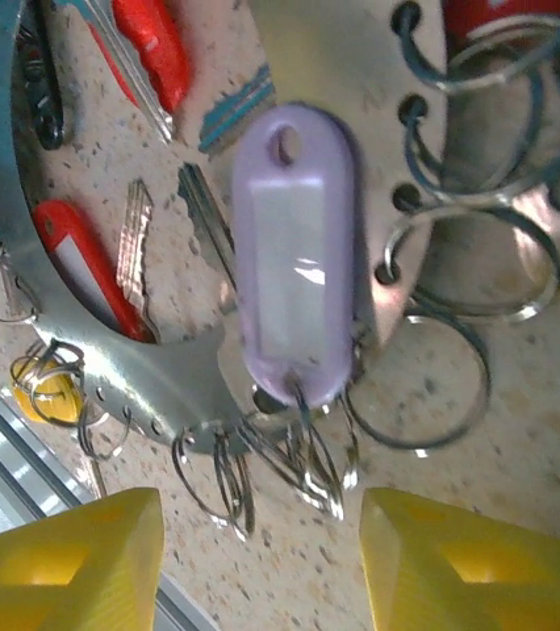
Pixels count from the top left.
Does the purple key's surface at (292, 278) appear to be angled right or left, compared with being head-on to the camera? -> left
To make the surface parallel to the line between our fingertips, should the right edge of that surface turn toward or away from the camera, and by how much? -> turn it 36 degrees away from the camera
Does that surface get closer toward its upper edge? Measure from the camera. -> yep
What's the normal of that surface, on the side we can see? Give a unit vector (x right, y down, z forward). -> (-0.56, 0.26, -0.79)
